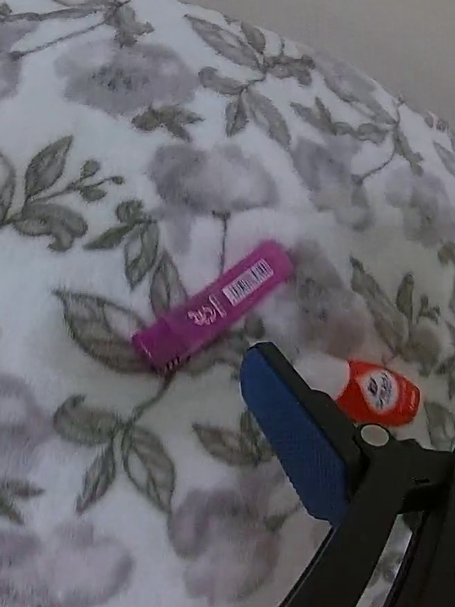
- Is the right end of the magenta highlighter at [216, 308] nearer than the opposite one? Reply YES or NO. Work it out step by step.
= Ends: right [285, 252]; left [143, 361]
Axis, left to right (right, down, forward): x=0.71, y=-0.54, z=0.45
Result: NO
